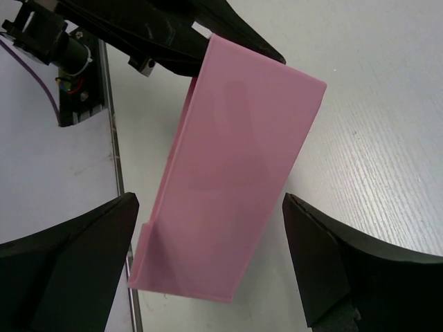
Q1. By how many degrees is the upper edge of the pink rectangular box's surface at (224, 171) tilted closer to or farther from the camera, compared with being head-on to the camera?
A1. Closer by 22 degrees.

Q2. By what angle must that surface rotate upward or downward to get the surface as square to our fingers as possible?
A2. Turn it down by 29 degrees.

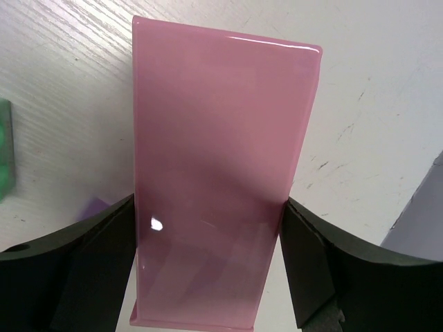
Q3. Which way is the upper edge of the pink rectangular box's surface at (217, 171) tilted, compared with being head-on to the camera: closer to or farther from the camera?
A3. Closer.

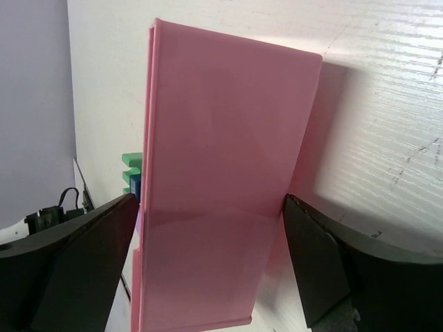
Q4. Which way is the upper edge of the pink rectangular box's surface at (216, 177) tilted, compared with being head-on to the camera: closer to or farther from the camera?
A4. Closer.

